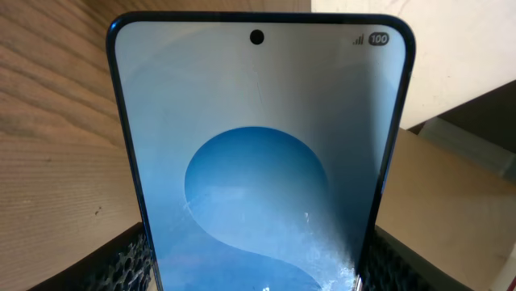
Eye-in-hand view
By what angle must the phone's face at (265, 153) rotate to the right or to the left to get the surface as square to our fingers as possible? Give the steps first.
Normal (right, down, forward): (-0.04, 0.36, -0.93)
Fingers: (0.01, -0.44, 0.90)
Result: Turn it 2° right.
